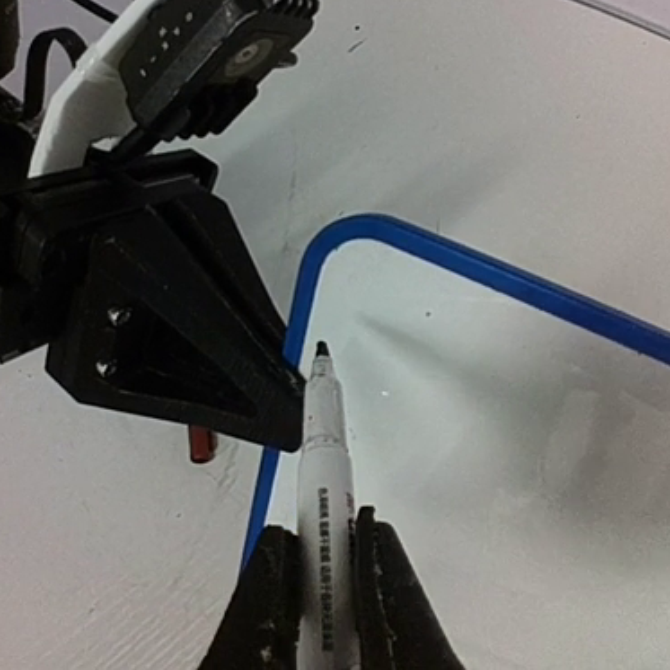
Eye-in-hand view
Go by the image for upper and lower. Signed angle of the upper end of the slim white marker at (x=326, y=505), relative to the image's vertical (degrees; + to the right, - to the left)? -1
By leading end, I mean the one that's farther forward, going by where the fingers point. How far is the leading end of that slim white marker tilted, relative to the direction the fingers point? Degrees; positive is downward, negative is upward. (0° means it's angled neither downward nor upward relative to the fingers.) 3
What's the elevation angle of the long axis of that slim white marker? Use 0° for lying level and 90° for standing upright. 27°
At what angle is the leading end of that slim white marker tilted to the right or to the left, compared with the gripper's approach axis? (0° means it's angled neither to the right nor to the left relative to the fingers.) 0°
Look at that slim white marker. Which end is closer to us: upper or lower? the lower end
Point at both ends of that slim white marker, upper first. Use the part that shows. (x=323, y=342) and (x=329, y=669)
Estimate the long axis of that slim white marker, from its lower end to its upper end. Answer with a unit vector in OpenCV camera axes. x=-0.03, y=-0.53, z=0.85
